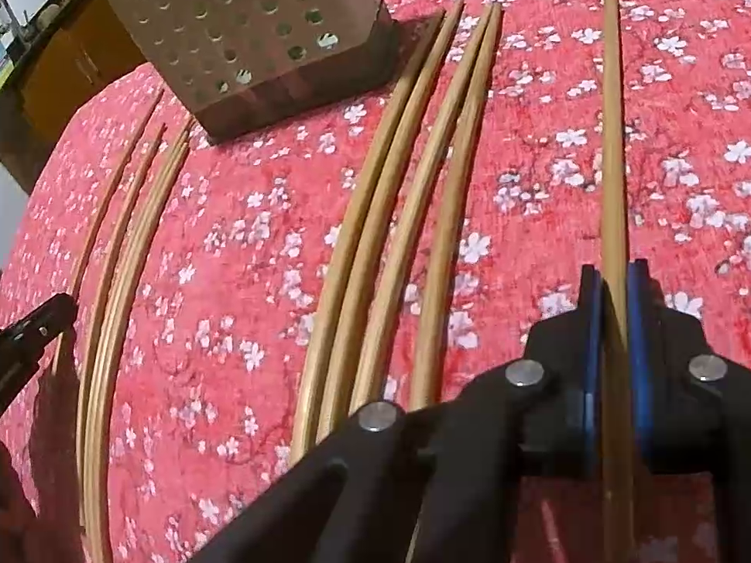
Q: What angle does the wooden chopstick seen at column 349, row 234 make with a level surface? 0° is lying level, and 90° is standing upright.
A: 0 degrees
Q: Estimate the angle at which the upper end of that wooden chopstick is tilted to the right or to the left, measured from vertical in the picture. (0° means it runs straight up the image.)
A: to the right by 17 degrees
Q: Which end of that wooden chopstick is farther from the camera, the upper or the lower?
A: the upper end
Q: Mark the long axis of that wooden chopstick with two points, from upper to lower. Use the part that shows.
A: column 439, row 11 and column 299, row 467
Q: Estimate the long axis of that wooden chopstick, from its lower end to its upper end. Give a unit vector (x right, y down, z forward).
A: (0.25, -0.90, 0.36)
